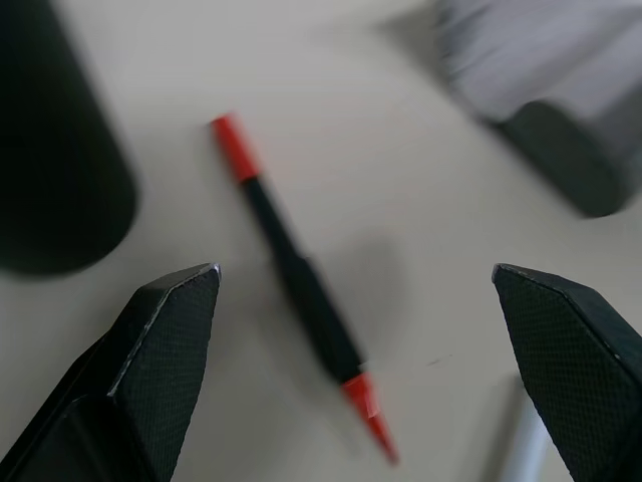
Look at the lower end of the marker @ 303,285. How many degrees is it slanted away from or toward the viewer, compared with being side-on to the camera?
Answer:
Toward by 18 deg.
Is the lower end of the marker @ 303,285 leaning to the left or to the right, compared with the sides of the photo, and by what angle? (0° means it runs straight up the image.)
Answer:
Right by 28 deg.
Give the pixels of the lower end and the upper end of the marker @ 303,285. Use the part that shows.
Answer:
396,463 and 216,118
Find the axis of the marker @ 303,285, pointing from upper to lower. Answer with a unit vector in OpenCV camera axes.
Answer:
(0.46, 0.83, -0.32)
